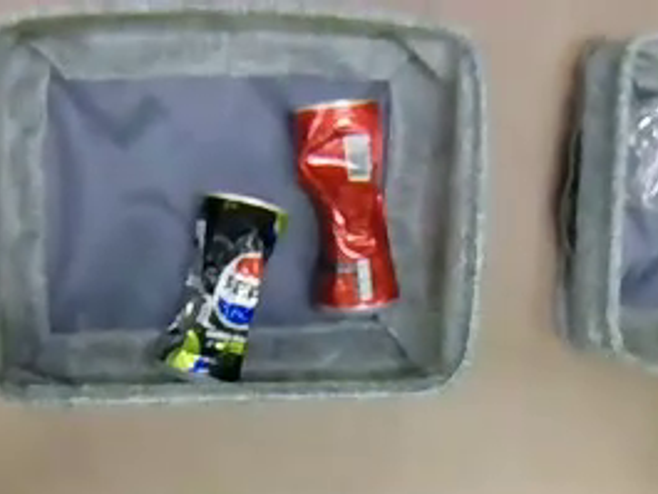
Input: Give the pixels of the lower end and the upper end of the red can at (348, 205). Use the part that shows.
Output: (360, 310) and (335, 101)
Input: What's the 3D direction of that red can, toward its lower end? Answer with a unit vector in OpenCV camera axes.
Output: (0.11, 0.99, 0.00)
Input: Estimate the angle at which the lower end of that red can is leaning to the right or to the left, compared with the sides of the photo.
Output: To the right by 7 deg.
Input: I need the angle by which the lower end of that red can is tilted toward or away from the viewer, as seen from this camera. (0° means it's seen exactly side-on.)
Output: Toward the viewer by 3 deg.
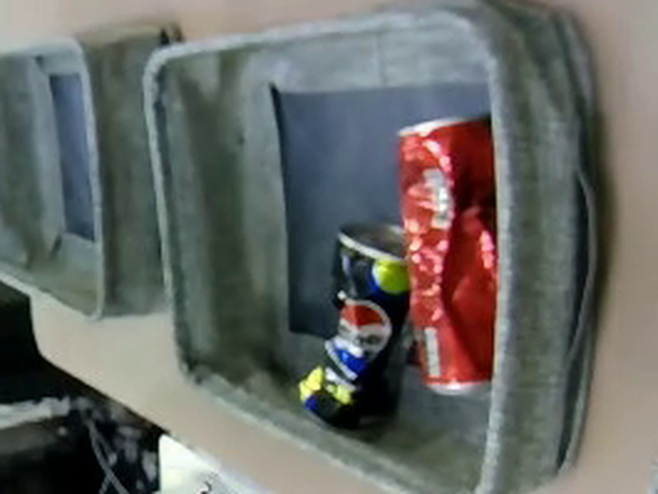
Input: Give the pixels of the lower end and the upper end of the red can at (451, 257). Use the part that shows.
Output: (453, 393) and (441, 121)
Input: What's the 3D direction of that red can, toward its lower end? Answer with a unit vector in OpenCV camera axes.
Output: (0.05, 1.00, 0.01)
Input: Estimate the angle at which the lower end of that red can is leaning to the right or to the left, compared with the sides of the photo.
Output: To the right by 3 deg.
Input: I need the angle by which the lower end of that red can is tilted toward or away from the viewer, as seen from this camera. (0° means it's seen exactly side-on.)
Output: Away from the viewer by 2 deg.
